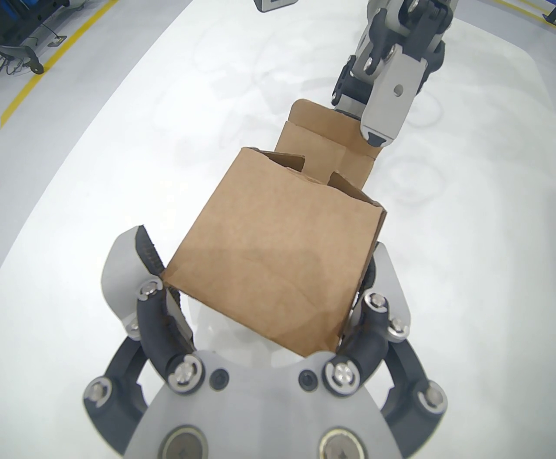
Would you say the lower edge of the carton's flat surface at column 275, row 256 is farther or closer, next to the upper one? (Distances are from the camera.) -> Closer.
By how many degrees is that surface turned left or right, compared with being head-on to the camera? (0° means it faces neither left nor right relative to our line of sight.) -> Right by 6°.
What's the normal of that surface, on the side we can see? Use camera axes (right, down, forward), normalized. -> x=0.11, y=-0.33, z=-0.94
